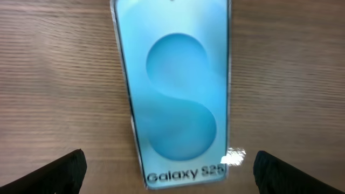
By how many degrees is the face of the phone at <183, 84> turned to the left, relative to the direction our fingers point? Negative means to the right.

-6

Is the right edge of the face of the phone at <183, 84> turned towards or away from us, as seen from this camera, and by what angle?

10° away from us

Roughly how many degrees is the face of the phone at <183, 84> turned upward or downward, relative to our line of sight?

14° downward

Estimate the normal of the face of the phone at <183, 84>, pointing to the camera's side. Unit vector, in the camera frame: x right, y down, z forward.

[0.10, 0.31, -0.95]

